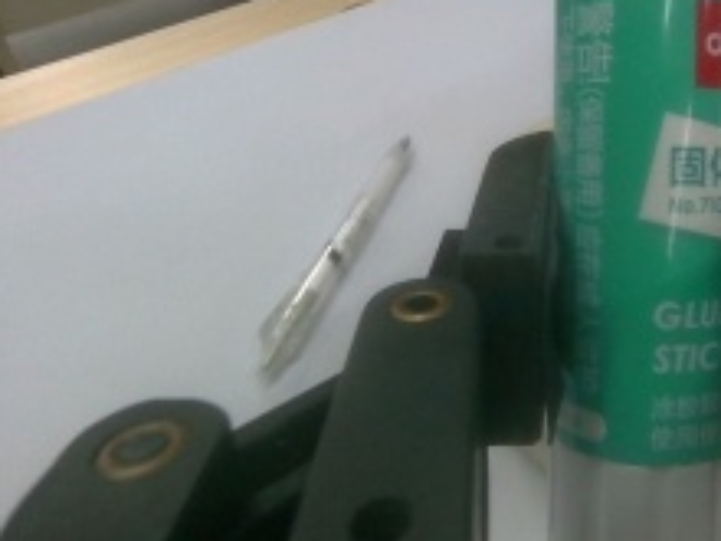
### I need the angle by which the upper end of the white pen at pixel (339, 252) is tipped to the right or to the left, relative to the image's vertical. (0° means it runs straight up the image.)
Right by 33 degrees

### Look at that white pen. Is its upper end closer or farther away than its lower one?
Farther away

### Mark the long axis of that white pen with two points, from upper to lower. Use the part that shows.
(411, 141) and (259, 374)

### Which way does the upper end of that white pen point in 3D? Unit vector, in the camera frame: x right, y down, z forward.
(0.40, -0.69, 0.61)

